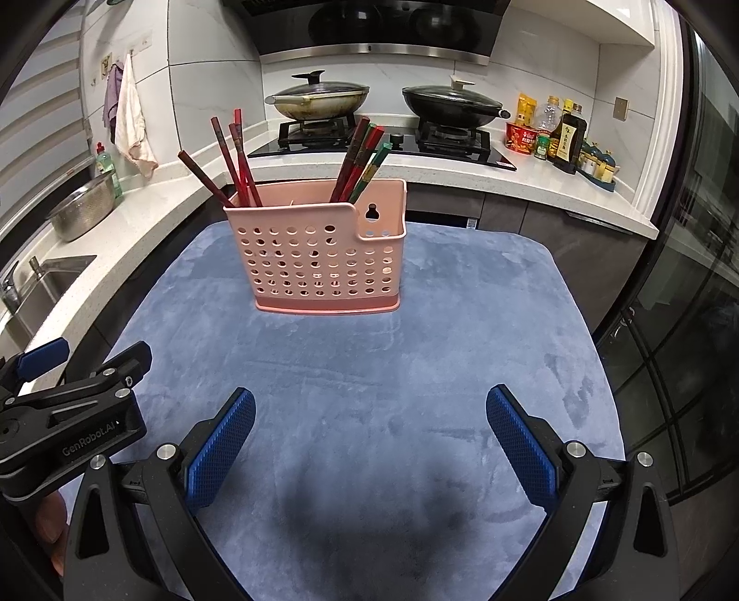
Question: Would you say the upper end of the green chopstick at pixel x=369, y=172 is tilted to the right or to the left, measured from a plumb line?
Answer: right

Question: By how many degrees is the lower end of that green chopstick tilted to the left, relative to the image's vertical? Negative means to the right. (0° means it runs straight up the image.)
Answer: 33

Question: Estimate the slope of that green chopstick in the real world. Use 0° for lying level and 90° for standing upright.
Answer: 58 deg

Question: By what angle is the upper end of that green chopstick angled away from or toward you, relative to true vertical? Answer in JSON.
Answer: {"direction": "toward", "degrees": 19}

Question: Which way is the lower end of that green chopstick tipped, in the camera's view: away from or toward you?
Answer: away

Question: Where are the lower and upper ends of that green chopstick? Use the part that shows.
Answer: x=350, y=203 and x=389, y=143

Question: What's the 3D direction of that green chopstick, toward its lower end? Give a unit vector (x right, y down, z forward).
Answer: (-0.44, 0.39, 0.81)

